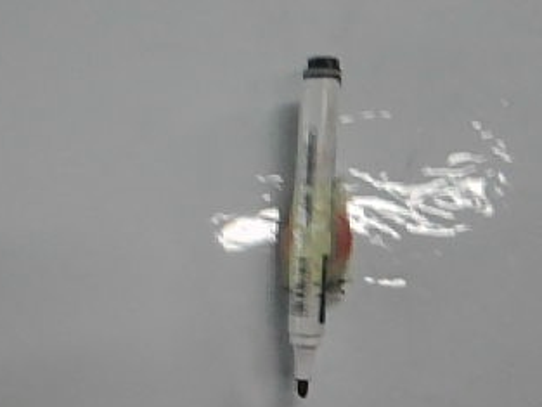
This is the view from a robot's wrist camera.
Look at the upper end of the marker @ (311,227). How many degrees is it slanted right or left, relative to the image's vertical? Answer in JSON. {"direction": "right", "degrees": 4}
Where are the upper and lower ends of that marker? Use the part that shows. (322,57) and (301,395)
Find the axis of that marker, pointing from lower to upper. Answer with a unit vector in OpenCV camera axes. [0.06, -1.00, 0.01]
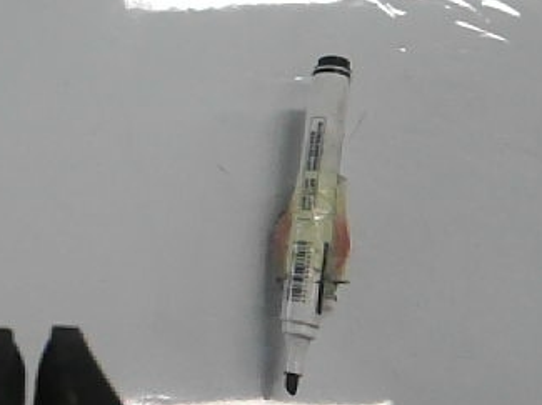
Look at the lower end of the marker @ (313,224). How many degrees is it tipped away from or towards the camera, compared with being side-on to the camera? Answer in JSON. {"direction": "towards", "degrees": 16}
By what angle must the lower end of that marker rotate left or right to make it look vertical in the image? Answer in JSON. {"turn": "right", "degrees": 7}
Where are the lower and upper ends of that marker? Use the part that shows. (294,394) and (334,56)
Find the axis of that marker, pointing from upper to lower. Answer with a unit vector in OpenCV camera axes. [-0.13, 0.95, -0.28]
